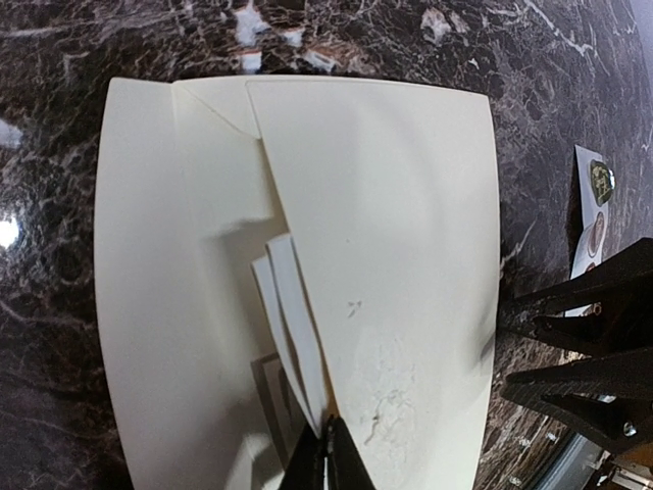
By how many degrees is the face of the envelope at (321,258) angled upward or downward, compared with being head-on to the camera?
down by 10 deg
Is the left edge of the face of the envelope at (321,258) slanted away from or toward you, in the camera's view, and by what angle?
toward by 30 deg
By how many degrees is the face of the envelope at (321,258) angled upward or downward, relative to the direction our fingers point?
up by 16 deg
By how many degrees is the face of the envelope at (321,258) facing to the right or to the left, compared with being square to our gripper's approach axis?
right by 30 deg
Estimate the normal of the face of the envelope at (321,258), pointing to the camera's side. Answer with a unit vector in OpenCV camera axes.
[0.50, 0.11, -0.86]
